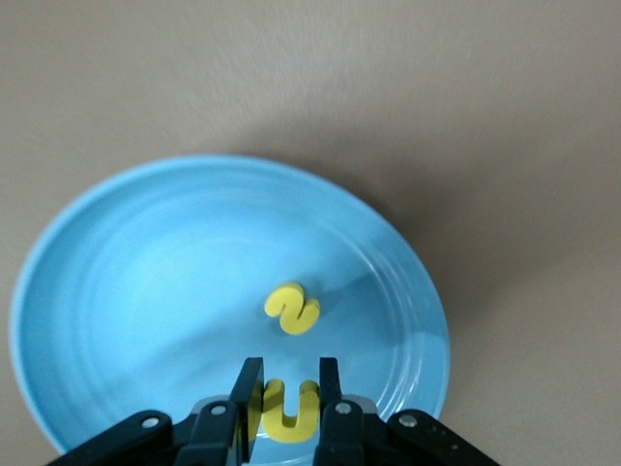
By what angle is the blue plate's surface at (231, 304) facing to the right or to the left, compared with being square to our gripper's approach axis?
1 degree to the left.

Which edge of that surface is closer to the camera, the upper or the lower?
The upper edge.

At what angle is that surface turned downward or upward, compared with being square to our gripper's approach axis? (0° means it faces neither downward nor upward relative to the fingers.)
12 degrees downward.

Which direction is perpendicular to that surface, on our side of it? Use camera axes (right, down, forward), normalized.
(-0.02, 0.28, -0.96)

